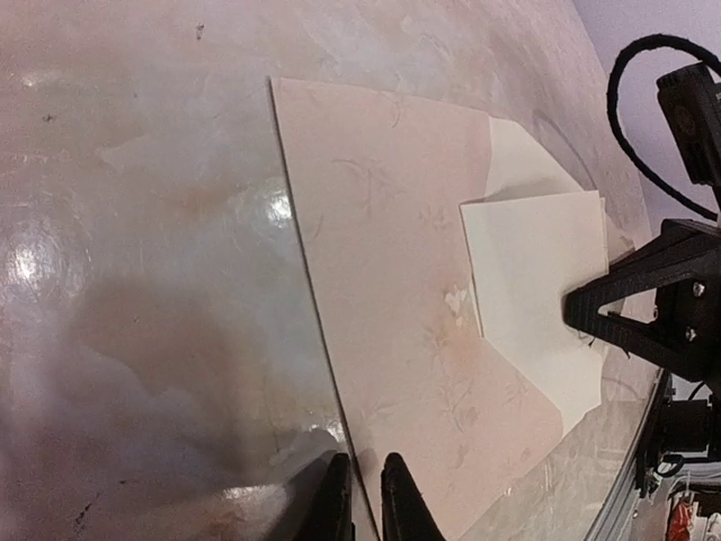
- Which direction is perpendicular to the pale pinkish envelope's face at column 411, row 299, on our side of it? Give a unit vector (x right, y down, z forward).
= (0.62, -0.14, -0.77)
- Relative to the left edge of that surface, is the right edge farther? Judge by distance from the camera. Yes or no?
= Yes
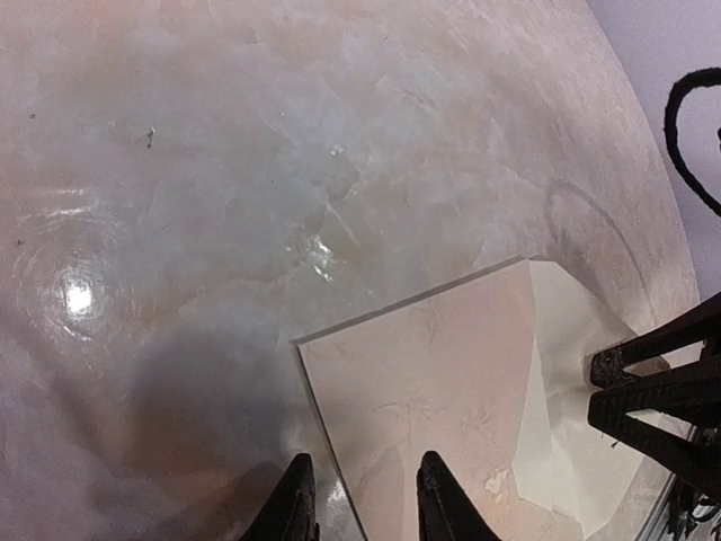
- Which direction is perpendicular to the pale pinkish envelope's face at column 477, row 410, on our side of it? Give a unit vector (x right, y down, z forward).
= (0.50, -0.20, -0.84)
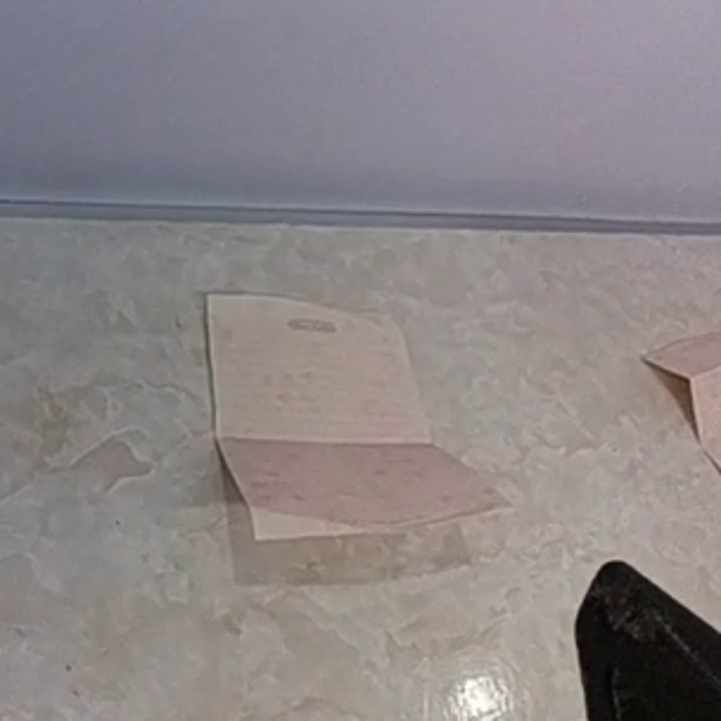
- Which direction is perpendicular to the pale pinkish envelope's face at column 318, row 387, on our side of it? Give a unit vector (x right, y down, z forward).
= (0.36, -0.57, -0.73)
